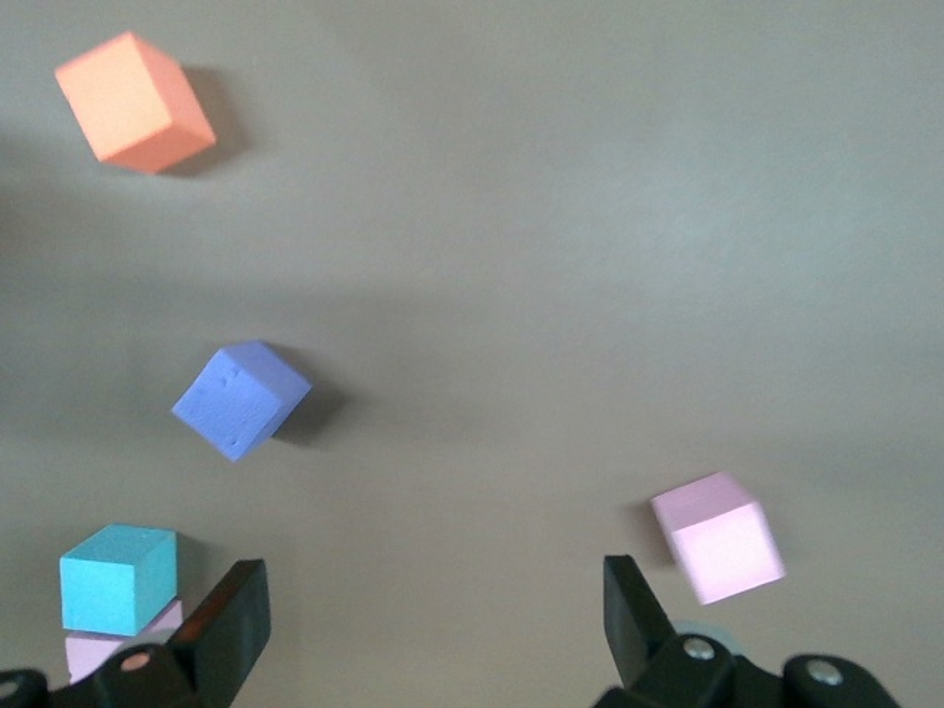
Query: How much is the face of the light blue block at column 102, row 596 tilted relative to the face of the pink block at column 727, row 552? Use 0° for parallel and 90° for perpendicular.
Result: 3 degrees
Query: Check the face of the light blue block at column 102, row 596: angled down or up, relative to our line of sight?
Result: down
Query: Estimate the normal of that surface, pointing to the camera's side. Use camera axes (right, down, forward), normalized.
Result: (-0.01, 0.09, -1.00)
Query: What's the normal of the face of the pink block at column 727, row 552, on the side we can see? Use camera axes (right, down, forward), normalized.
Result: (-0.05, 0.13, -0.99)
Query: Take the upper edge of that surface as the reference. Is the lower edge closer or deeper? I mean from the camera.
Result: deeper
